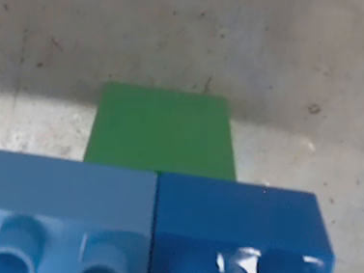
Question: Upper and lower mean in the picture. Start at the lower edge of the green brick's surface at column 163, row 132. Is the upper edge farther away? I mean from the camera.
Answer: yes

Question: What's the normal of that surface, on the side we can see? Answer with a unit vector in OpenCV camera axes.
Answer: x=0.15, y=-0.82, z=-0.55

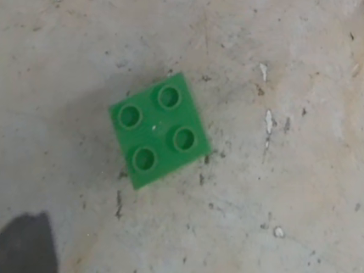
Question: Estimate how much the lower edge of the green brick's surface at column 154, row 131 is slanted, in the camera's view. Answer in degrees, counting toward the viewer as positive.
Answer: 1

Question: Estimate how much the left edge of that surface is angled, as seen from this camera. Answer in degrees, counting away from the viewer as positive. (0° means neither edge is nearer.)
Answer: 8

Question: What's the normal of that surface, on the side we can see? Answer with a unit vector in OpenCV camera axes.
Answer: x=-0.10, y=0.00, z=-1.00

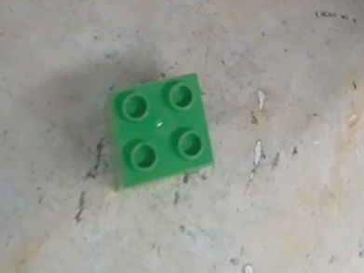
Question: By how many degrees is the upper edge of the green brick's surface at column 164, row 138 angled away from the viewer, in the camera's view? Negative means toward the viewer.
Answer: 3

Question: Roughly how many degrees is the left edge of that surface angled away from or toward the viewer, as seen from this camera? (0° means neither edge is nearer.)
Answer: 7 degrees toward

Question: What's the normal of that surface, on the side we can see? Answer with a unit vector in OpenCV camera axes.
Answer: x=0.15, y=-0.05, z=-0.99

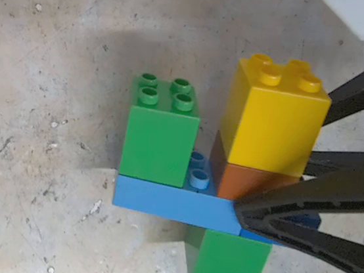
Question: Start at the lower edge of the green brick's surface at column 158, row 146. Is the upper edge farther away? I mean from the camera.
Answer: no

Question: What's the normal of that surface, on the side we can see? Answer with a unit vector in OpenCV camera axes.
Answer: x=0.14, y=0.42, z=-0.90

